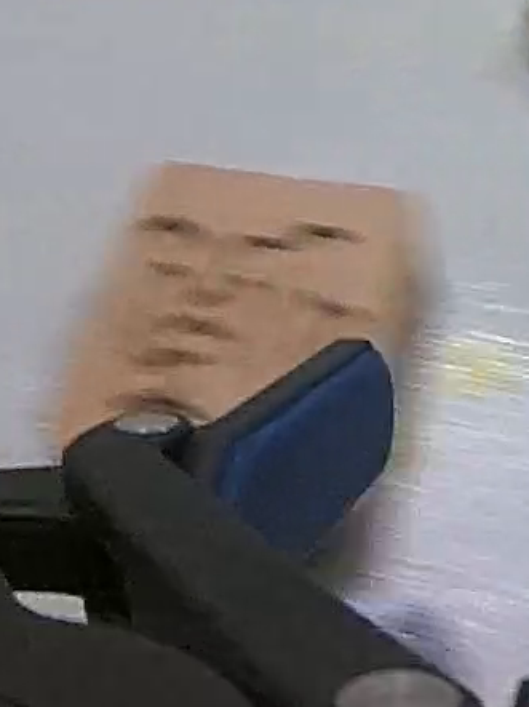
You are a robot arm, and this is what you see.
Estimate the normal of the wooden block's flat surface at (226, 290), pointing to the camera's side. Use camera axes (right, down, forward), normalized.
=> (-0.21, -0.53, -0.82)
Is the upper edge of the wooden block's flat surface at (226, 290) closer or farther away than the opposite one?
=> Farther away
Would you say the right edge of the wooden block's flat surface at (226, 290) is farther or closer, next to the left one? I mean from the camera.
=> Closer
